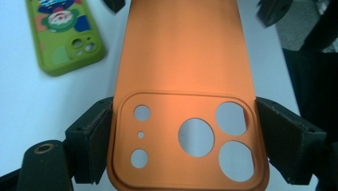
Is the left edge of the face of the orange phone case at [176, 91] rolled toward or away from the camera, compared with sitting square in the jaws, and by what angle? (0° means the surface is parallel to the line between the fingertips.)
Toward the camera by 3 degrees.
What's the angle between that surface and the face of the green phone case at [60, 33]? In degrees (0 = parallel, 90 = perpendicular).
3 degrees.
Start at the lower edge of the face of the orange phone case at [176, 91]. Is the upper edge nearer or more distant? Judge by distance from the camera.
More distant.
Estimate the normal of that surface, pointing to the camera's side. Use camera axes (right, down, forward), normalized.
x=0.05, y=-0.36, z=-0.93
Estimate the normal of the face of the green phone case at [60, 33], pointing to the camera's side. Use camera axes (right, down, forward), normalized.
x=0.01, y=-0.40, z=-0.92
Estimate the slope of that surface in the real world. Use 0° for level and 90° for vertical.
1 degree.
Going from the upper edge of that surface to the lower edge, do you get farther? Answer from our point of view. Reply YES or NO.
NO
